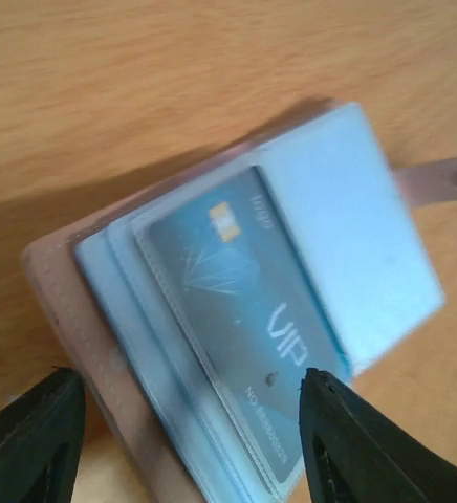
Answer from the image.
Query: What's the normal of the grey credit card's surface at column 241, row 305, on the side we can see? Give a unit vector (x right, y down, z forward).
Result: [0.63, -0.15, -0.76]
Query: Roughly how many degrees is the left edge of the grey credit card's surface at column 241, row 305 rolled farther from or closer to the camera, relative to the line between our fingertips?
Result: 34° closer
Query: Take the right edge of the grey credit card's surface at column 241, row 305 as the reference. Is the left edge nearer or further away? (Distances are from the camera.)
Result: Nearer
